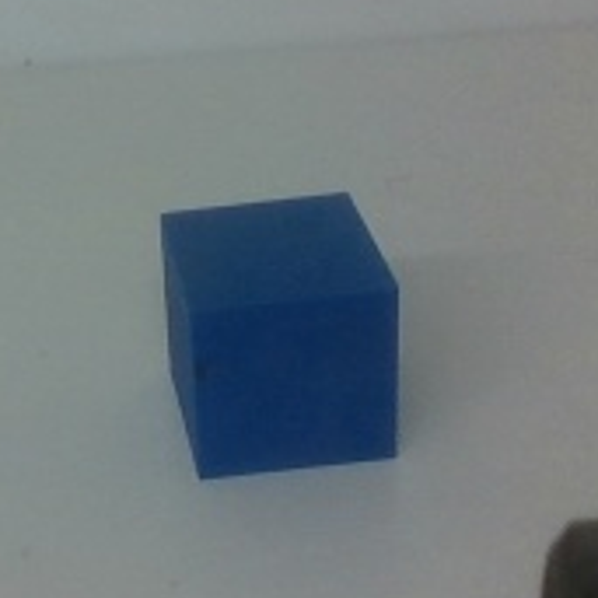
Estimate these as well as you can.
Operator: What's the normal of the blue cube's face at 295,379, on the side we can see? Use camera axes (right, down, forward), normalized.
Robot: [0.15, 0.58, -0.80]
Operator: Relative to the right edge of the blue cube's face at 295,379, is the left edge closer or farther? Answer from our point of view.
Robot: Closer.
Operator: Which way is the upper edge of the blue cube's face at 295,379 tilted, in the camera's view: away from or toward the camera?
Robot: Toward.
